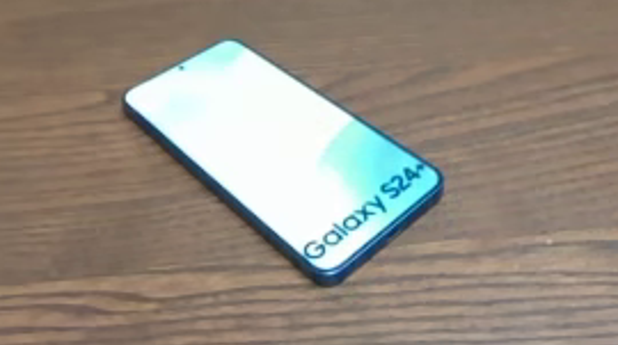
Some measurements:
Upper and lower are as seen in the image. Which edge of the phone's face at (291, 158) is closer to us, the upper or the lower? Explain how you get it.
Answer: Normal (right, down, forward): [-0.05, -0.69, -0.72]
Result: lower
